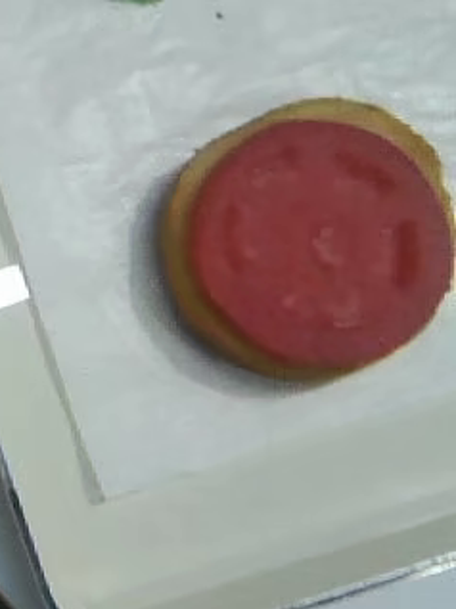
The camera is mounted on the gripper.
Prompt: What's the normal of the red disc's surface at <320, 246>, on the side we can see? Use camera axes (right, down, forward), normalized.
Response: (0.35, -0.18, -0.92)

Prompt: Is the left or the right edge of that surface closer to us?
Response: The left edge.

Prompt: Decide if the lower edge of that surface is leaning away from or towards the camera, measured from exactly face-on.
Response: Towards the camera.

